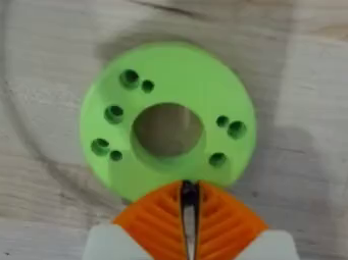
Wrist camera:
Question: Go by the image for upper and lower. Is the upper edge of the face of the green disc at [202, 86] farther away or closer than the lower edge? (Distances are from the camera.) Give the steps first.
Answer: Normal (right, down, forward): [0.00, 0.35, -0.94]
Result: Closer.

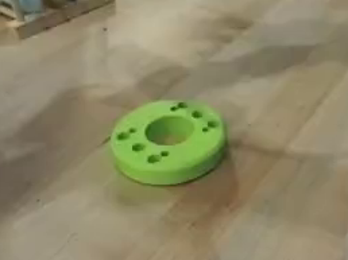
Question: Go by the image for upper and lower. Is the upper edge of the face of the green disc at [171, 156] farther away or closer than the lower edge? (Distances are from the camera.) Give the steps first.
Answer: Normal (right, down, forward): [-0.11, -0.77, -0.63]
Result: Farther away.

